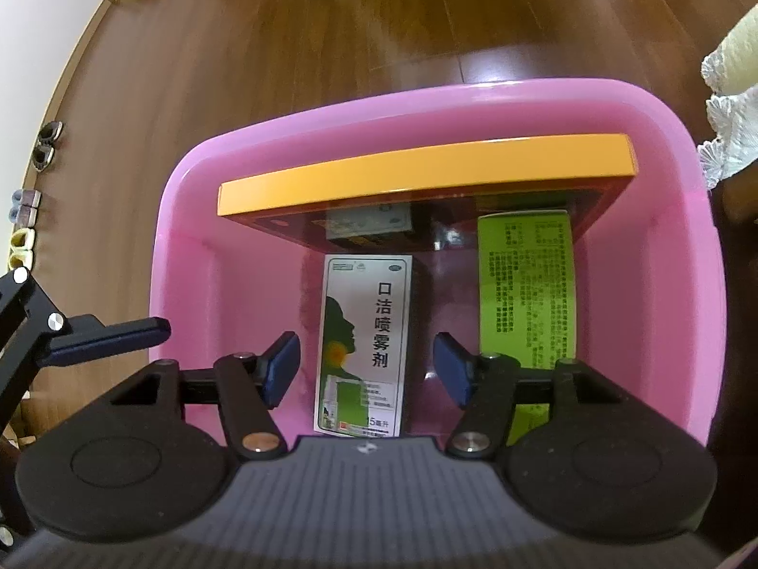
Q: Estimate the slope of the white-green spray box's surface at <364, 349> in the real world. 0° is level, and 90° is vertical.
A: 3 degrees
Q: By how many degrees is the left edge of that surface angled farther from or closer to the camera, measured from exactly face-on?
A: farther by 22 degrees
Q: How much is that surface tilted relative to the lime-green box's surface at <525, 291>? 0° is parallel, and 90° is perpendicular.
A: 1 degree
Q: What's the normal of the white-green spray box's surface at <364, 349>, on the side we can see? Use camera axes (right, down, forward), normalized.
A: [-0.33, -0.05, -0.94]
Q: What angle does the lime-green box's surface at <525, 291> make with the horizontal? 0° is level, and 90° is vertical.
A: 2 degrees
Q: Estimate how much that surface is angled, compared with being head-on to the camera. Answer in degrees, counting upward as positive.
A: 2
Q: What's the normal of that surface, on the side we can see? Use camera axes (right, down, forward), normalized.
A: [-0.34, -0.07, -0.94]
